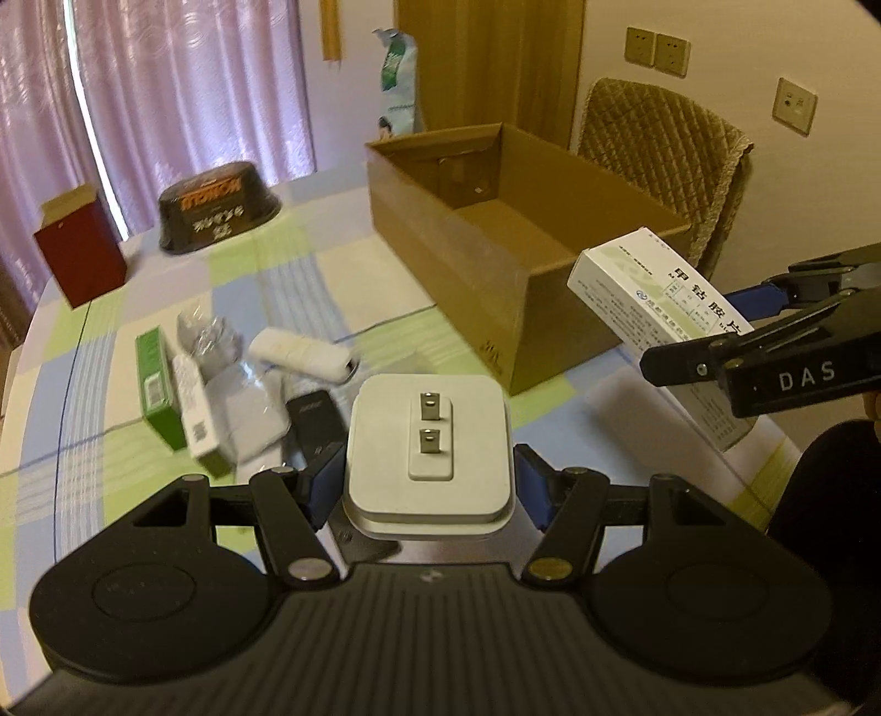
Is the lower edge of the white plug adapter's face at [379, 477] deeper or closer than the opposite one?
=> Closer.
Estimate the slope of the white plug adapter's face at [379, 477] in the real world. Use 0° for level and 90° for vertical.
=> 6°.
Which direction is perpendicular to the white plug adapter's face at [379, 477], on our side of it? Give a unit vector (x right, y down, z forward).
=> (0.02, -0.61, -0.80)
